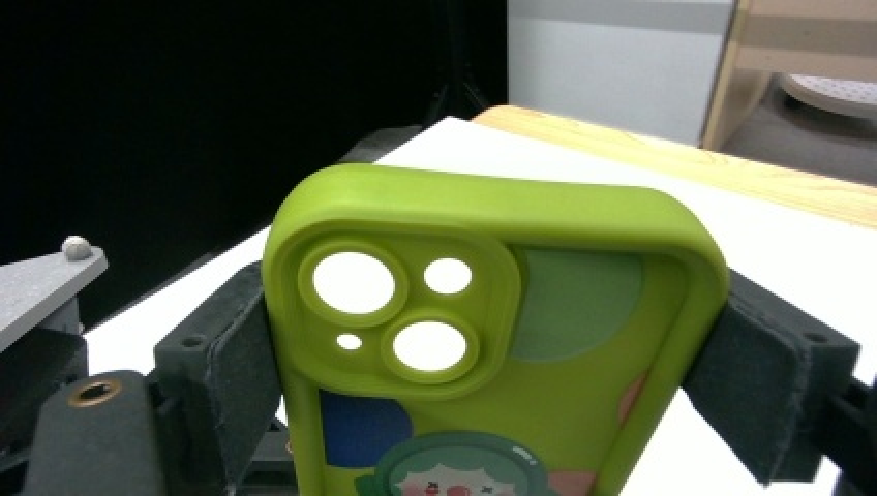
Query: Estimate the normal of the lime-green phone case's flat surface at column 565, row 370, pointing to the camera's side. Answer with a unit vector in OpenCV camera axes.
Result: (0.00, 0.44, -0.90)
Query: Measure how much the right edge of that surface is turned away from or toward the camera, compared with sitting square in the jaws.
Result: 0°.
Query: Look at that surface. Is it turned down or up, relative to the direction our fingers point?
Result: Down.
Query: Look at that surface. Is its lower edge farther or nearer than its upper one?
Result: Farther.
